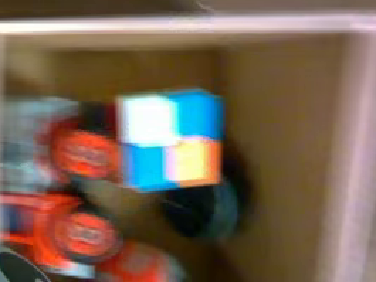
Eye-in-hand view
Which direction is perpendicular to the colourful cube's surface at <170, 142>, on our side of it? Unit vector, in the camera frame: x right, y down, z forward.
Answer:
(0.58, 0.11, -0.81)
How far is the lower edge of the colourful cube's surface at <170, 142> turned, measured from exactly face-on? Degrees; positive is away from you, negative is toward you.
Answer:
8
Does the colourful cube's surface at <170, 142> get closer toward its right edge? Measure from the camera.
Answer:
no
